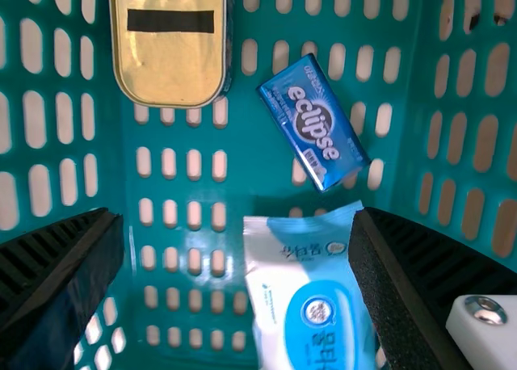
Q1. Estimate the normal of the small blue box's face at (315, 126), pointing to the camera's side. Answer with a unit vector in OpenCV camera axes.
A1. [-0.04, 0.25, -0.97]

